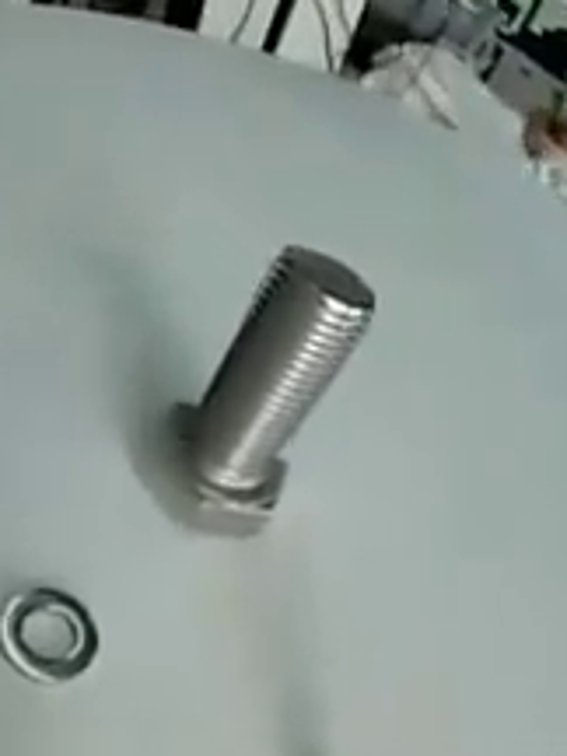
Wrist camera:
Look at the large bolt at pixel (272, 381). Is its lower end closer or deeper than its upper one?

Deeper.

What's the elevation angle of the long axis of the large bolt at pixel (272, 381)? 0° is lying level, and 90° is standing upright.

88°.

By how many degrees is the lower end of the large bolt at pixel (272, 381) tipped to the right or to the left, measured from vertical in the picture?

29° to the left.

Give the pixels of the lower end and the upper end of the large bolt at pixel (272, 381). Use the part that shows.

(201, 504) and (337, 260)

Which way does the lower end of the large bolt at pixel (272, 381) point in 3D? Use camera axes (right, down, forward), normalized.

[-0.43, 0.71, 0.55]

